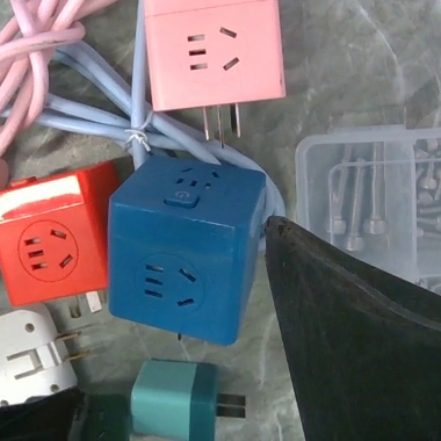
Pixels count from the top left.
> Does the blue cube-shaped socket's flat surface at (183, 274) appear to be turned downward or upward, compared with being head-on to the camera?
down
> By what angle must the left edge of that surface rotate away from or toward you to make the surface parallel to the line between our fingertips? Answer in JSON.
{"turn": "toward", "degrees": 16}
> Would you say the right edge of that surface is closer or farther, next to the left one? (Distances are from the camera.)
closer
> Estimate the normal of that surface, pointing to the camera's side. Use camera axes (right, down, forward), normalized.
[-0.13, 0.44, -0.89]
